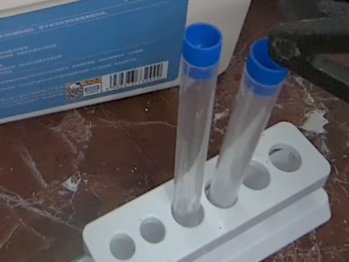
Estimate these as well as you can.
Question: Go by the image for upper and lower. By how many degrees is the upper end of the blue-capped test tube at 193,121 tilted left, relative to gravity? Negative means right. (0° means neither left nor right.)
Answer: 3

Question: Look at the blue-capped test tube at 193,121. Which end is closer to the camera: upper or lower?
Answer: upper

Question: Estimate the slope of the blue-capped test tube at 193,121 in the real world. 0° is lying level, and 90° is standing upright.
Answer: 85°

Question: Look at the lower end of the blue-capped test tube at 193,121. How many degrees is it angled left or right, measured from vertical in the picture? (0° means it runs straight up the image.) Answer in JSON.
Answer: {"direction": "left", "degrees": 5}

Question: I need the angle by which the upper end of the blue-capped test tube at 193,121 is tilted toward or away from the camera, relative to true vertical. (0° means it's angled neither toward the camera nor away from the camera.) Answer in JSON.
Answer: {"direction": "away", "degrees": 4}

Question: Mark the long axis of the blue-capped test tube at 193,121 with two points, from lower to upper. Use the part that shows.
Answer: 184,226 and 202,22

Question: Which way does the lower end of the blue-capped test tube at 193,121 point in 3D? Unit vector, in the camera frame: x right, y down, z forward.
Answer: [-0.05, 0.61, 0.79]

